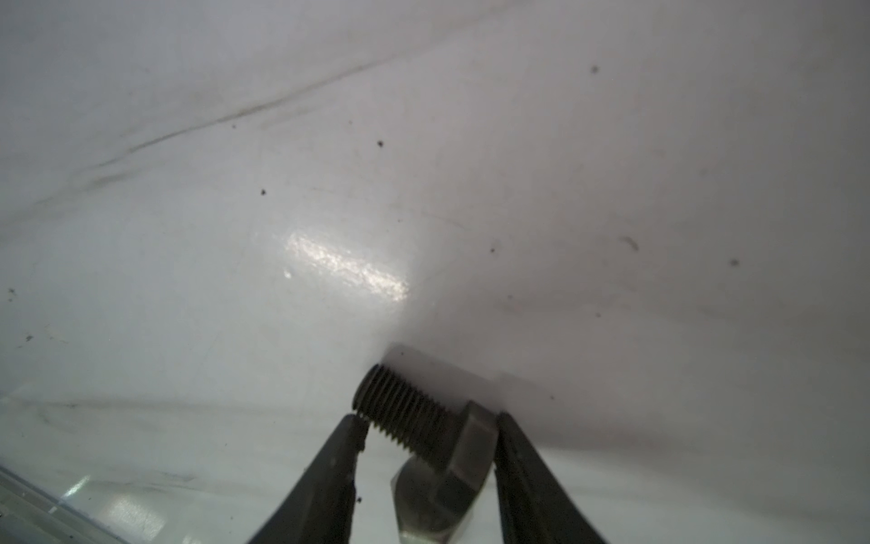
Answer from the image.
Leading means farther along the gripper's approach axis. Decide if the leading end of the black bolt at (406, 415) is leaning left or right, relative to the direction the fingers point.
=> Left.
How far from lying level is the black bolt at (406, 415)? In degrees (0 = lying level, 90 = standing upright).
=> 6°.
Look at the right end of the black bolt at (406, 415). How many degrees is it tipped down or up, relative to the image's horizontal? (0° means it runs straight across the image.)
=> Down by 36°.
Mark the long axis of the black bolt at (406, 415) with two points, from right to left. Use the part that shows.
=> (454, 449) and (361, 382)
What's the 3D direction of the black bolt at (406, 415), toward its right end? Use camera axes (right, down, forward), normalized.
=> (0.86, 0.51, -0.08)
